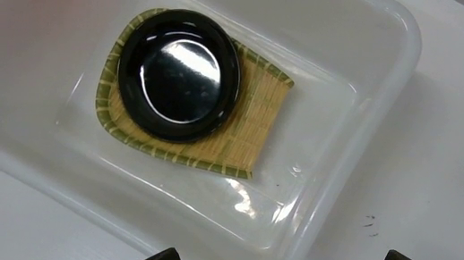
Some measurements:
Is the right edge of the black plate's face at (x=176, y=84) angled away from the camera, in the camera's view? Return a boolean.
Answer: false
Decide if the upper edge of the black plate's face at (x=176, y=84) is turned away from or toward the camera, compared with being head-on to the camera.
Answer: away
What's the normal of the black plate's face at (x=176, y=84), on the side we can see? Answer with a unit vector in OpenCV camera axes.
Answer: [-0.26, -0.19, -0.95]
